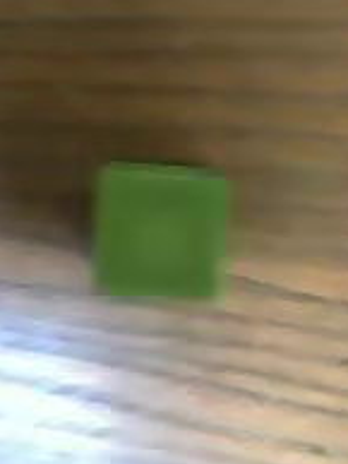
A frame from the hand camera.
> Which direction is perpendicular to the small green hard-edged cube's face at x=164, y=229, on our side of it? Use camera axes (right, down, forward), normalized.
x=0.09, y=0.03, z=-1.00
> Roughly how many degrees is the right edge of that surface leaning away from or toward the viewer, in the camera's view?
Away by 4°
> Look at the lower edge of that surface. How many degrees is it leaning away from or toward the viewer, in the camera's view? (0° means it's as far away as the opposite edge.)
Away by 2°
